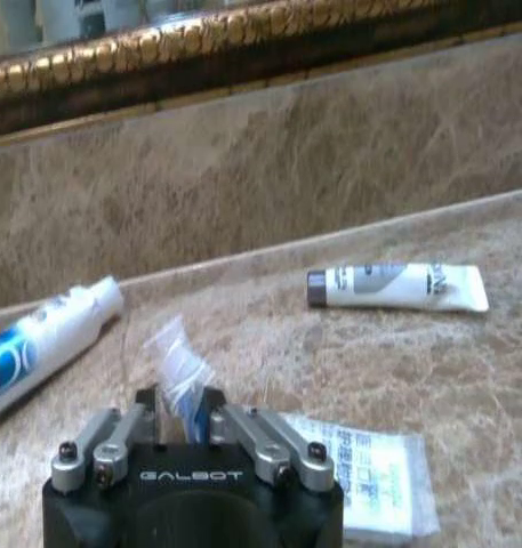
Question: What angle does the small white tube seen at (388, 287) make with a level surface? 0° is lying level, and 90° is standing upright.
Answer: 26°.

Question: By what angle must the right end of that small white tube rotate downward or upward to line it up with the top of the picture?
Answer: 0°.

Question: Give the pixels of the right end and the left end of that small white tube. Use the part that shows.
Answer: (488, 287) and (307, 286)

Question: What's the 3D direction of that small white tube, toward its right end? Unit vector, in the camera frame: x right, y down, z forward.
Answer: [0.99, 0.00, -0.15]

